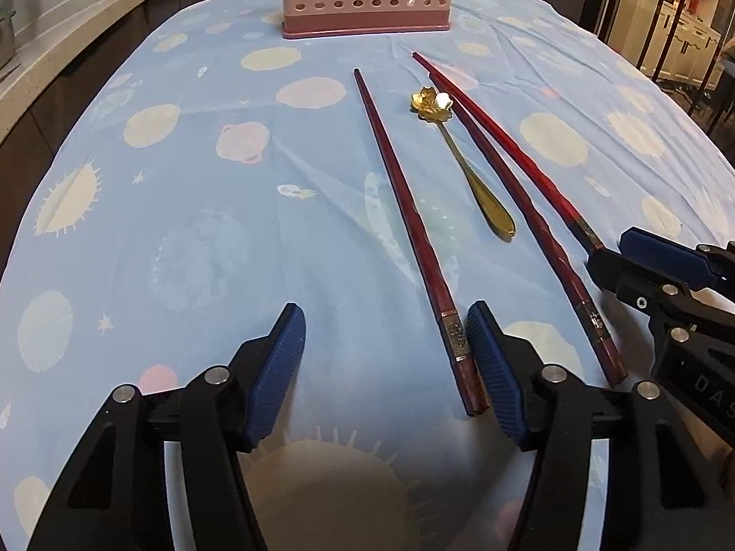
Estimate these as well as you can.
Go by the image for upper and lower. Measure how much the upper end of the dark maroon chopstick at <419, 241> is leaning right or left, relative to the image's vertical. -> 20° left
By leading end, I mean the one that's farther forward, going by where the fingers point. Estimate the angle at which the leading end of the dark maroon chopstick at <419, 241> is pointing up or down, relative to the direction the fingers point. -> 35° up
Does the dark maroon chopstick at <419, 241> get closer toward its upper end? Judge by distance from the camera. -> no
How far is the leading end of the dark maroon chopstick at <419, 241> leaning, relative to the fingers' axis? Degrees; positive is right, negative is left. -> -16
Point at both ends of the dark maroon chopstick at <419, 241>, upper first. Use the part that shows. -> <354, 69> and <479, 414>
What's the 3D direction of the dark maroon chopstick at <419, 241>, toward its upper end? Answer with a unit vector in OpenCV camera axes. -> [-0.20, -0.85, 0.49]
